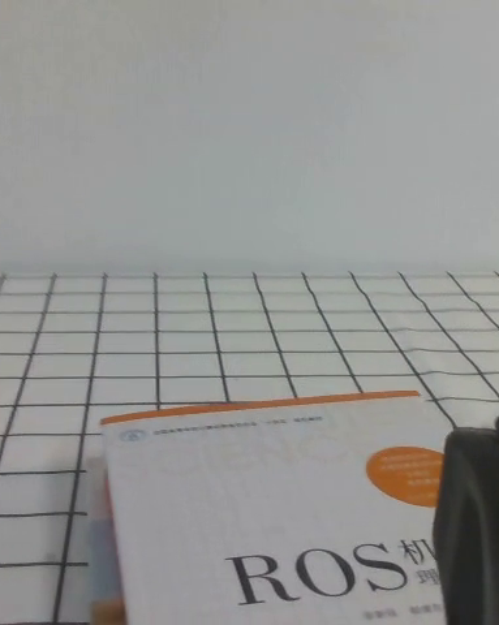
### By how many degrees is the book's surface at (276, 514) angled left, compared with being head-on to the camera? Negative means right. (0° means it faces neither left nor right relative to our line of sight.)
-5

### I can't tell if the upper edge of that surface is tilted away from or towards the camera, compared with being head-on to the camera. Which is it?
Away from the camera.

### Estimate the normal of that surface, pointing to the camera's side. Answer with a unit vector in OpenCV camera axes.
(0.03, -0.92, -0.39)

